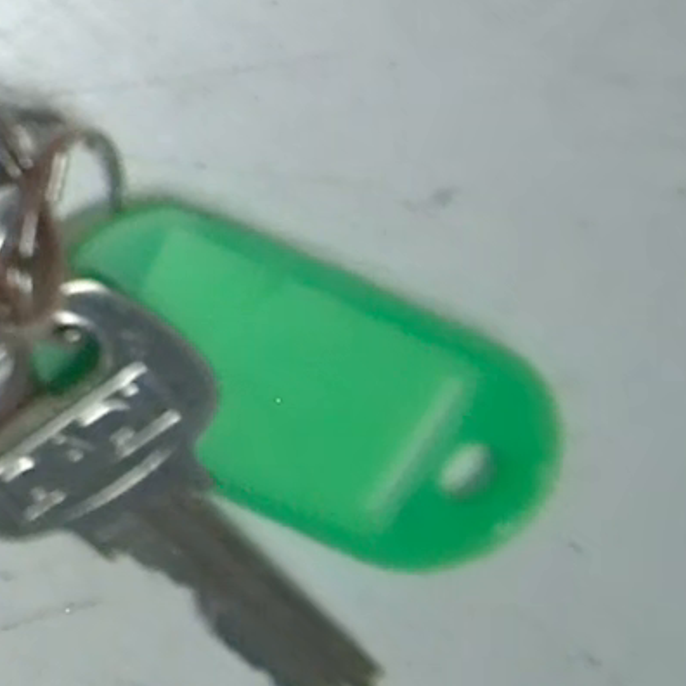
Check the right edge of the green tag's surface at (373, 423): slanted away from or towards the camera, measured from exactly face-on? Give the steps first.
Normal (right, down, forward): (0.60, 0.39, -0.70)
Result: away
